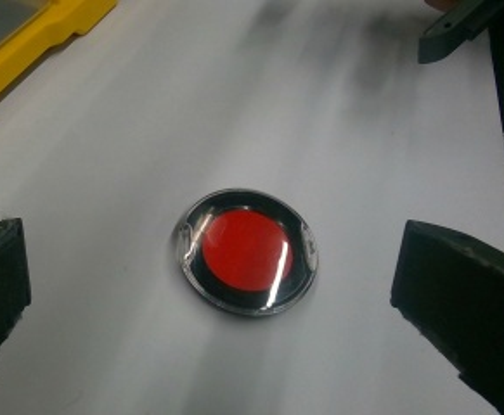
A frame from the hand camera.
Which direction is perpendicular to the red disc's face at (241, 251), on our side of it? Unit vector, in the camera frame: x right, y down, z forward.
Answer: (0.22, -0.55, -0.80)
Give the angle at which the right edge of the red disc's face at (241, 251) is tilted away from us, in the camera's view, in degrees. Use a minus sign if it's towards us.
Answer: 13
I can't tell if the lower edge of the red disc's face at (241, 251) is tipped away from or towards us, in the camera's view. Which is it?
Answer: towards us
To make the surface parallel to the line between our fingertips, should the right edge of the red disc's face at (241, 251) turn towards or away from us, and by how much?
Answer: turn it 4° towards us
